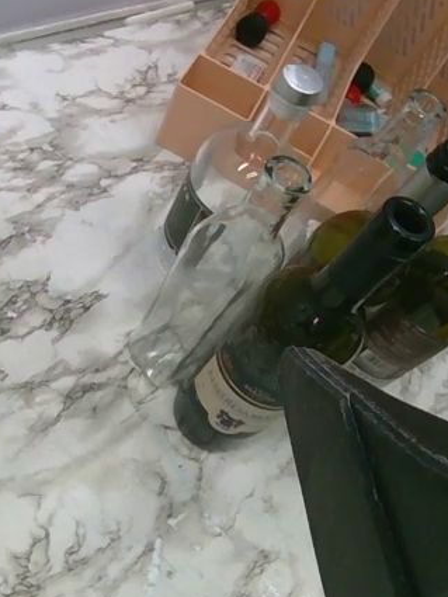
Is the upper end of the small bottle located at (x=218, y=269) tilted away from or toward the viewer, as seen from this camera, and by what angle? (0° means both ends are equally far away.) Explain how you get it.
Ends: upper (x=303, y=165); lower (x=137, y=369)
Axis, lower to upper (right, down, forward): (0.44, -0.50, -0.75)
Result: 50 degrees toward the viewer
